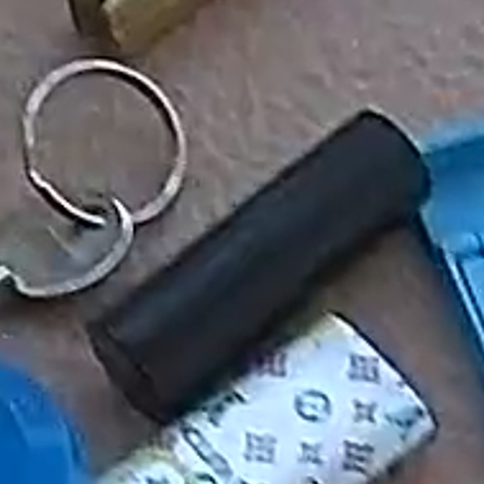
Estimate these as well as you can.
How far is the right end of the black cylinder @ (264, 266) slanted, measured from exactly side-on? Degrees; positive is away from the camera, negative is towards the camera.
21
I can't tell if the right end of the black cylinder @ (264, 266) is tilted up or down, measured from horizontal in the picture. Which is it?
Up
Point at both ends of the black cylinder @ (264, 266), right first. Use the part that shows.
(416, 141) and (110, 390)
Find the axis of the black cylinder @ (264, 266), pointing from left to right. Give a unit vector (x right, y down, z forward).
x=0.73, y=-0.58, z=0.35
